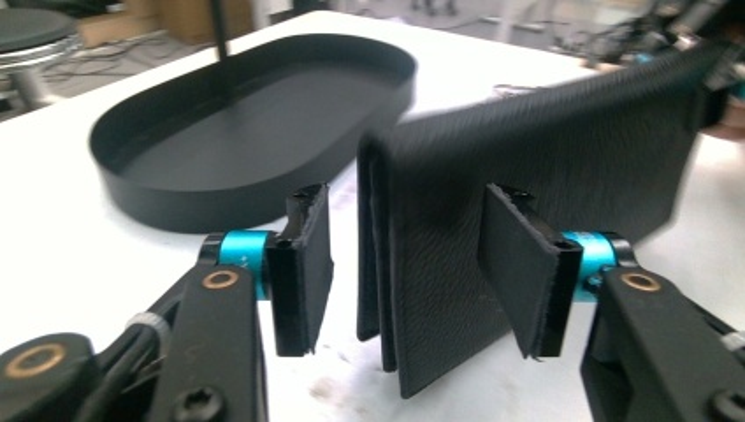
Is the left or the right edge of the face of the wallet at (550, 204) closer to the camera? Left
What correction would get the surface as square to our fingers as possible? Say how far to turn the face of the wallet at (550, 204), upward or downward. Turn it 6 degrees up
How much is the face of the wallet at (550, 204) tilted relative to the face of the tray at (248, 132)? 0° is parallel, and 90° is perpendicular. 73 degrees
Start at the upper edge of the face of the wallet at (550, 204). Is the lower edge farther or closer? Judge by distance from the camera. Farther
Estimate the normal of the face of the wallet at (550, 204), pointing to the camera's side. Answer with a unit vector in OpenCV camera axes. x=0.46, y=0.36, z=-0.81
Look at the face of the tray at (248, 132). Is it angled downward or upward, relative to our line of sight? Up
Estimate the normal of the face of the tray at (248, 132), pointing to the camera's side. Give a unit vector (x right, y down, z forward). x=0.07, y=-0.75, z=-0.66
